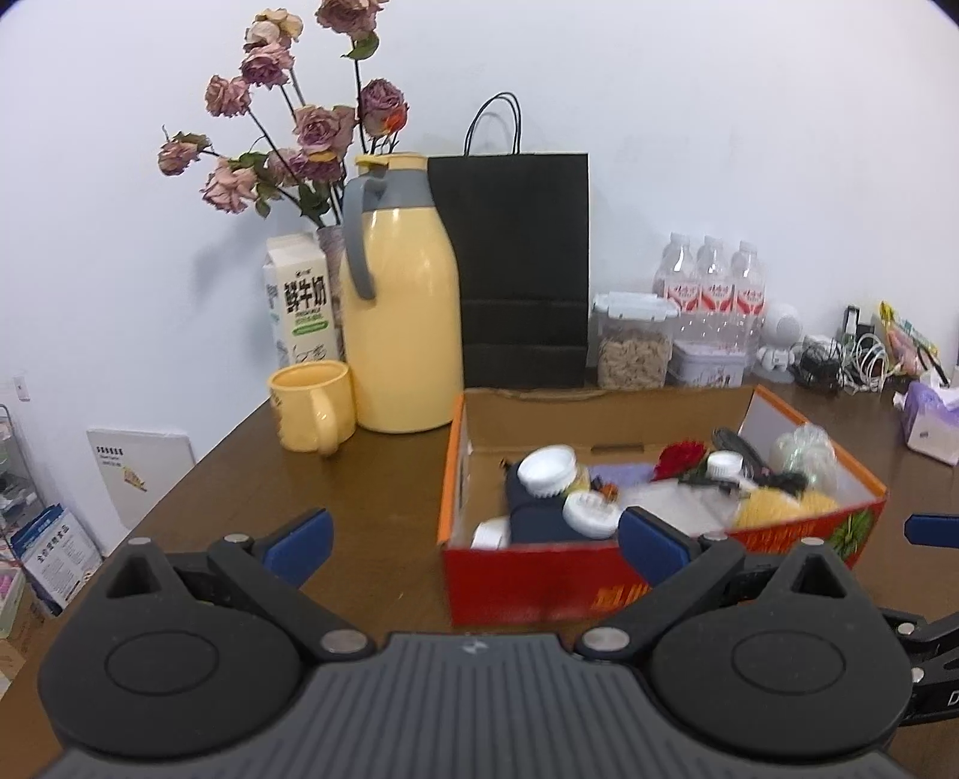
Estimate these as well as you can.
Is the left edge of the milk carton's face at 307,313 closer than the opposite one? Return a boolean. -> true
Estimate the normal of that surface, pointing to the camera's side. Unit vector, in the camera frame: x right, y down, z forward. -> (0.61, 0.25, -0.76)
